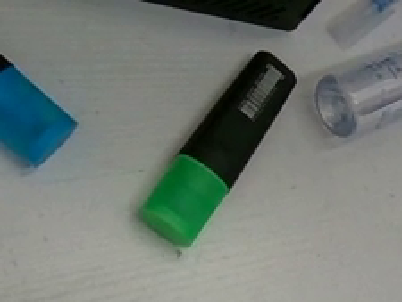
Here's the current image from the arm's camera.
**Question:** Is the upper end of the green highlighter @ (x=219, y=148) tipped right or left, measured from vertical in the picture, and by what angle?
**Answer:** 35° right

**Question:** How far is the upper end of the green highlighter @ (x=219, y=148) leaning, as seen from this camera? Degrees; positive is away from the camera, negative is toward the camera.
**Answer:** 31

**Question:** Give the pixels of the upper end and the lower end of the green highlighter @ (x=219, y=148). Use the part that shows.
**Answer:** (x=280, y=61) and (x=159, y=235)

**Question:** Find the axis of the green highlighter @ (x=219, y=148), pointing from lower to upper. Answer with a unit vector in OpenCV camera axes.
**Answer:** [0.51, -0.71, 0.49]

